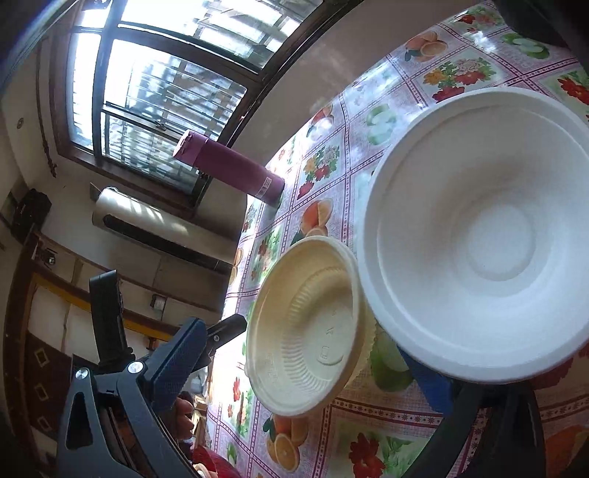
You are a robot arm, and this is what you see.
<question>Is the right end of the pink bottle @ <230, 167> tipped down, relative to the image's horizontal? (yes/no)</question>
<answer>yes</answer>
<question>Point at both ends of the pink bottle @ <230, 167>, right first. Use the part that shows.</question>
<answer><280, 195> and <179, 140></answer>
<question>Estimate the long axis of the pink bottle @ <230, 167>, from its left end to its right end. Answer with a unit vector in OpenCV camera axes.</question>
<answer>x=0.79, y=0.41, z=0.46</answer>
